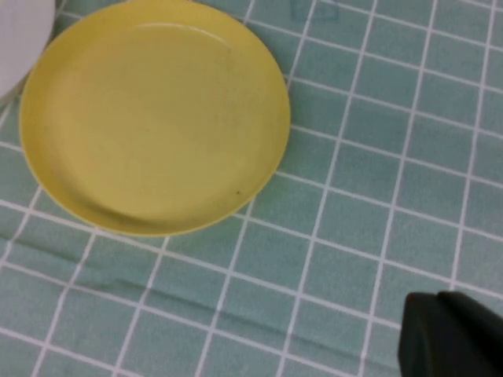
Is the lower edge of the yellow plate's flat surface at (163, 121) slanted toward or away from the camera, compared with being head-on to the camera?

toward the camera

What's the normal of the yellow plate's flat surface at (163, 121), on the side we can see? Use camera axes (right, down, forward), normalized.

[0.06, -0.33, -0.94]

